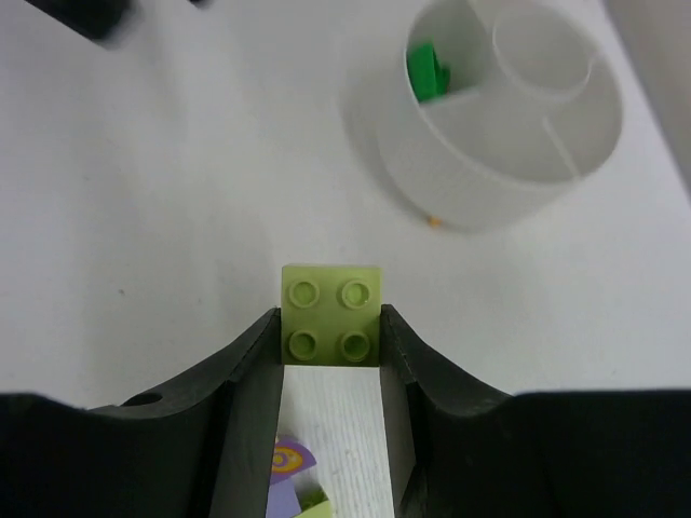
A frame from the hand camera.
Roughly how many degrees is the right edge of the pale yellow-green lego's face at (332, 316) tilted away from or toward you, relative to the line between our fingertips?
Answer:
Away from me by 4 degrees.
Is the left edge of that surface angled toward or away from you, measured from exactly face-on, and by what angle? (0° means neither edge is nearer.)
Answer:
Toward me by 2 degrees.
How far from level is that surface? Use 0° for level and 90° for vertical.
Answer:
15 degrees.
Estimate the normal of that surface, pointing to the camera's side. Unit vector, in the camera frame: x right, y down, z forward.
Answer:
(0.06, -0.07, -1.00)
